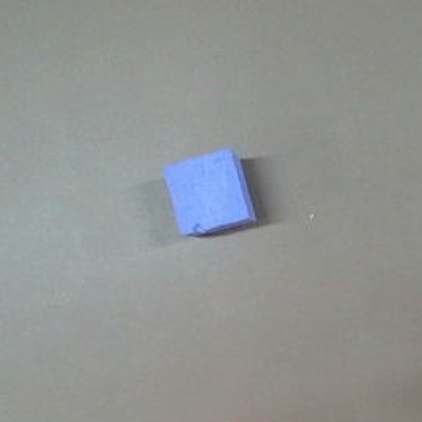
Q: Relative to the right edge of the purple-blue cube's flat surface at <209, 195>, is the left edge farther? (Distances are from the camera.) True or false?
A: true
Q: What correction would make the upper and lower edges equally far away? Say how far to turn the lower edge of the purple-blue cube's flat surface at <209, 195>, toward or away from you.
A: turn it away from me by 5°
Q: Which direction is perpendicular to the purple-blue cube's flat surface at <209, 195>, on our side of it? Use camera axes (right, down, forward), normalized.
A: [-0.17, -0.06, -0.98]
